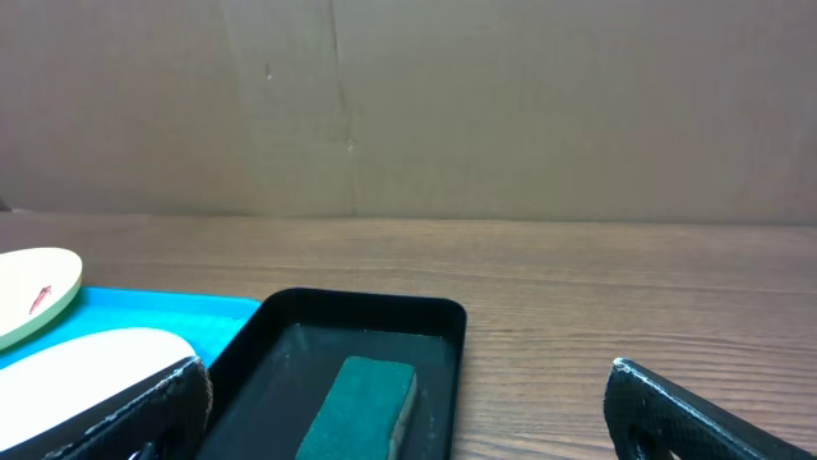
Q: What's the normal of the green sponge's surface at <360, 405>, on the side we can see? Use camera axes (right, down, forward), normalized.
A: (-0.04, -0.90, -0.44)
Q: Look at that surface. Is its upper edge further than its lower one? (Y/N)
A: Y
